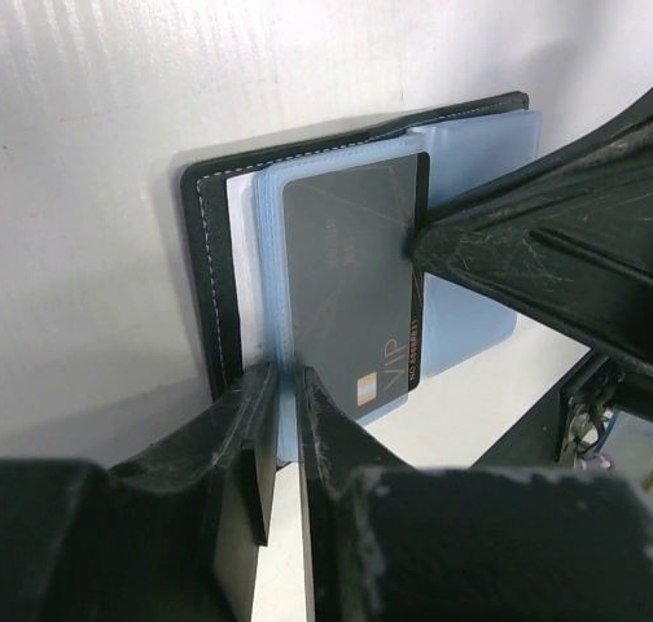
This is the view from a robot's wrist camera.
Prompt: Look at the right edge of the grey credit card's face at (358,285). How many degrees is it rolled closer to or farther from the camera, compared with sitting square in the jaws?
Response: 39 deg farther from the camera

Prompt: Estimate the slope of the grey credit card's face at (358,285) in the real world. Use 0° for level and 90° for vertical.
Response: 2 deg

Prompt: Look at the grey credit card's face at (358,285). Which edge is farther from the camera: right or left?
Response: The right edge

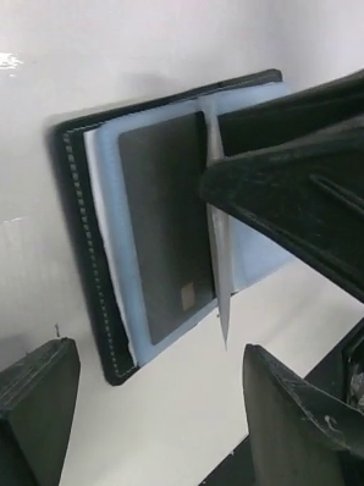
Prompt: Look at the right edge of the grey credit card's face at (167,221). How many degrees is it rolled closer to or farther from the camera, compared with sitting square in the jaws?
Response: 50 deg farther from the camera

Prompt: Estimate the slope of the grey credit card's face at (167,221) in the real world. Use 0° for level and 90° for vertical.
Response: 1 deg

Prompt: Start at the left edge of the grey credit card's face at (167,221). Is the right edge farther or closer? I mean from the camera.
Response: Farther

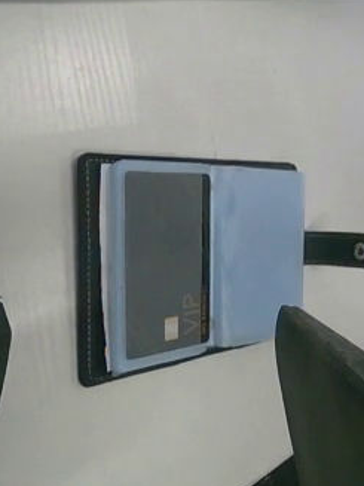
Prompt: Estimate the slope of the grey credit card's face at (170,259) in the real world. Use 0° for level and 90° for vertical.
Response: 2 deg

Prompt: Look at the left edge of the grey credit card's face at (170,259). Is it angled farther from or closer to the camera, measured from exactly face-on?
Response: Closer to the camera

